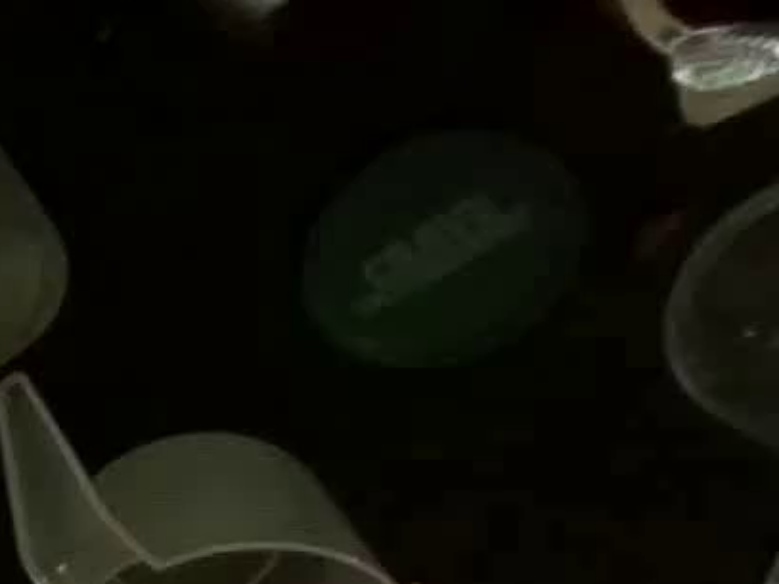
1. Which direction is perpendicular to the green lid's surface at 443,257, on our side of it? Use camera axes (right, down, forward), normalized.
[0.21, 0.37, -0.91]
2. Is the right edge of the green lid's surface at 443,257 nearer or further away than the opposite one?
further away
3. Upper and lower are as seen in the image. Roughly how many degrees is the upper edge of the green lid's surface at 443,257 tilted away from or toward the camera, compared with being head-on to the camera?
toward the camera by 21 degrees
